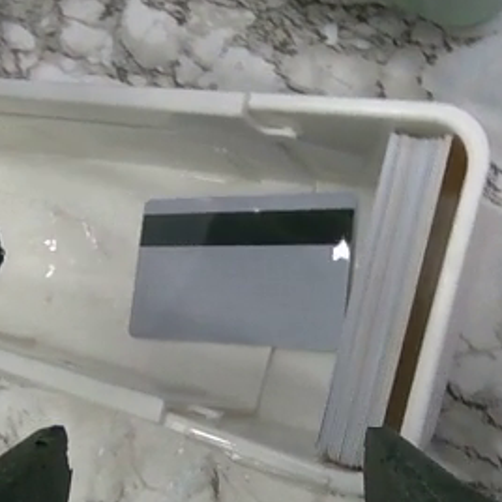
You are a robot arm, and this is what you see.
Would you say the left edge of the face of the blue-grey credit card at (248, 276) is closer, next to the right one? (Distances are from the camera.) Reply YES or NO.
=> NO
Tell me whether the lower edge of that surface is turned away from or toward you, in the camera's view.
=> Toward
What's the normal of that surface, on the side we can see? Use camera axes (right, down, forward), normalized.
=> x=-0.42, y=-0.22, z=-0.88
